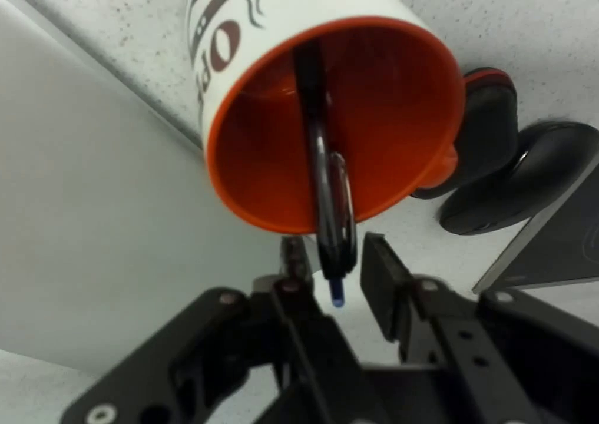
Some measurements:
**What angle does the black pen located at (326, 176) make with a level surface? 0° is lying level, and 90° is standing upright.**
47°.

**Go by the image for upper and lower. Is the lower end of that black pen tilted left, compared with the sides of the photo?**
No.

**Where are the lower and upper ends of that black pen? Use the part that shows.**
(348, 306) and (304, 41)

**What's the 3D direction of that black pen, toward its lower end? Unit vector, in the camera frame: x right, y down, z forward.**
[0.16, 0.99, 0.04]

